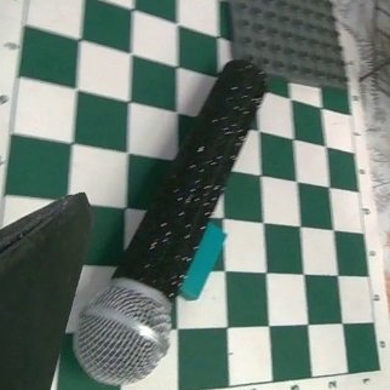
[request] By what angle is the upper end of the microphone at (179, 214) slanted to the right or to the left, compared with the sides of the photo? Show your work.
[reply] Ends: upper (251, 63); lower (100, 382)
Result: right by 25 degrees
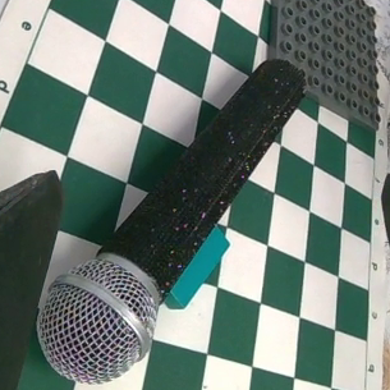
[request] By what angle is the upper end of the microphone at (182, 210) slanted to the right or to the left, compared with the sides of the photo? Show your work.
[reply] Ends: upper (291, 63); lower (59, 375)
Result: right by 36 degrees
